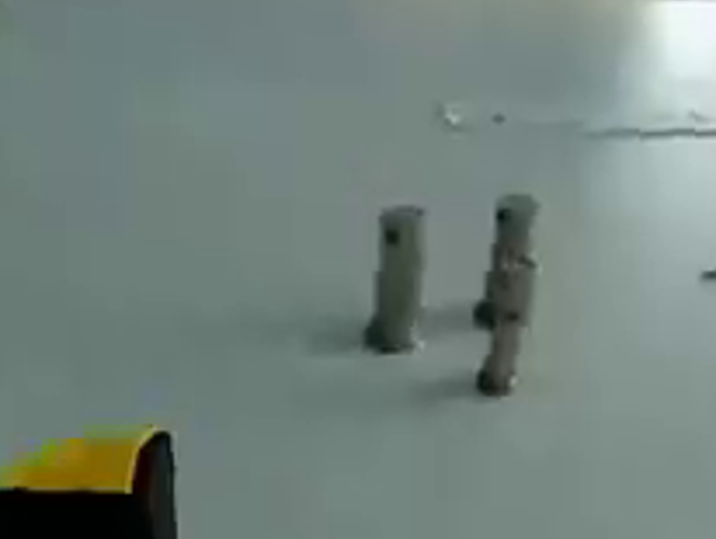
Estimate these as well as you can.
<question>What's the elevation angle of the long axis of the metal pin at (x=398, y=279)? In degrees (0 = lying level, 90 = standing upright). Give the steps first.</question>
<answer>Ends: upper (x=405, y=205); lower (x=392, y=352)
Axis, lower to upper (right, down, forward): x=0.08, y=-0.94, z=-0.33
Up: x=-0.02, y=-0.79, z=-0.61
Result: 71°</answer>
